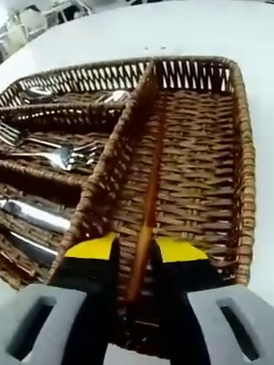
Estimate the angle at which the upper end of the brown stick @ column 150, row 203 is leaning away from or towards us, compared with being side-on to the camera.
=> 31 degrees away from us
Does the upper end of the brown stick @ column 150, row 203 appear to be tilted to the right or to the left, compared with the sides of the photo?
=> to the right
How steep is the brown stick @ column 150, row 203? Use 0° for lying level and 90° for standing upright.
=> 0 degrees
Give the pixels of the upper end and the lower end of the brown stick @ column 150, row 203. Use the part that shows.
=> column 164, row 101 and column 132, row 303
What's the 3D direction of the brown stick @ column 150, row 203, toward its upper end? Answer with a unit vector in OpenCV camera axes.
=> x=0.17, y=-0.86, z=0.48
